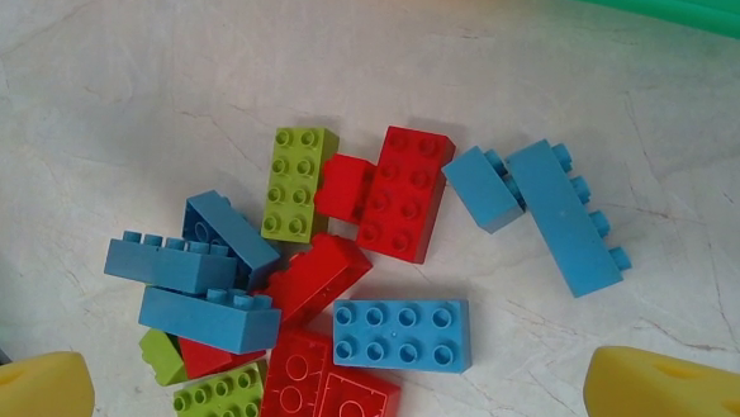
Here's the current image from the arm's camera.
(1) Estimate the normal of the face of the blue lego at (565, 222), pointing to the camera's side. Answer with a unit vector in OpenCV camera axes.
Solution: [-0.36, -0.14, -0.92]
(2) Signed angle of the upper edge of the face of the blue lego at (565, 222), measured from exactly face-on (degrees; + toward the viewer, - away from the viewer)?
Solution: -7
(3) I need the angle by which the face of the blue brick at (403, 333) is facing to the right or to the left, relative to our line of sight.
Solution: 18 degrees left
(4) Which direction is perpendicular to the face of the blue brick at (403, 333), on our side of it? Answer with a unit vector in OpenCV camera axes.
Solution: [-0.36, -0.14, -0.92]
